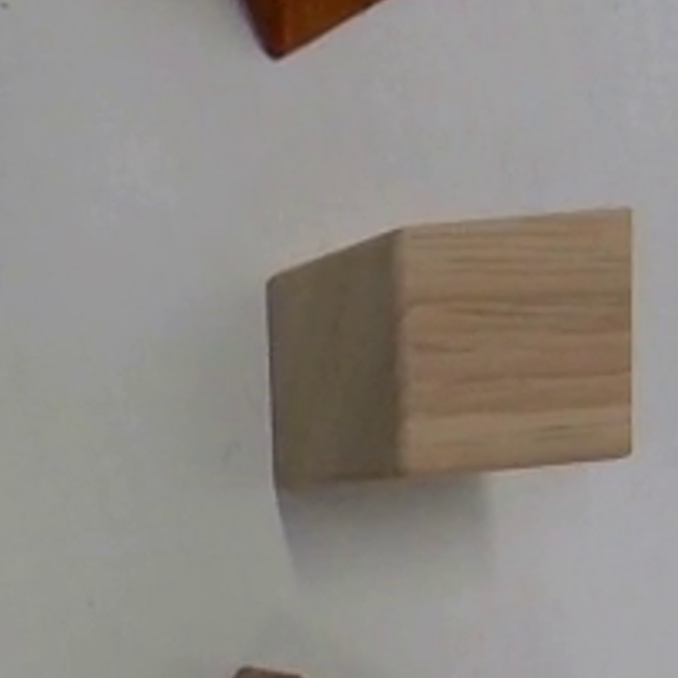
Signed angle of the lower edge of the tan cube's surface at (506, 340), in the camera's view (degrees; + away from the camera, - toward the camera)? -8
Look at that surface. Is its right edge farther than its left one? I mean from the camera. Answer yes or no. Yes
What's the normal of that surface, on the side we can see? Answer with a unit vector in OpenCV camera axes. x=0.50, y=-0.12, z=-0.86
